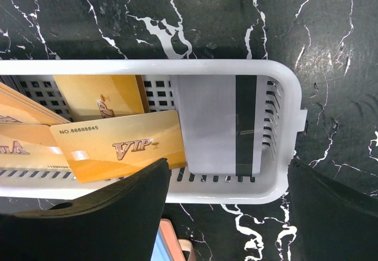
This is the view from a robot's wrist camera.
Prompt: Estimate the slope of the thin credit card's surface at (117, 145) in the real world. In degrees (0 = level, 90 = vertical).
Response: 11 degrees.

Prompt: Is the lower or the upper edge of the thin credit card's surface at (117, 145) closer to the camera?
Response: The upper edge.

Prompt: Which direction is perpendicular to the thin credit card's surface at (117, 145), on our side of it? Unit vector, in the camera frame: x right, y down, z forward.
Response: x=-0.01, y=0.57, z=-0.82

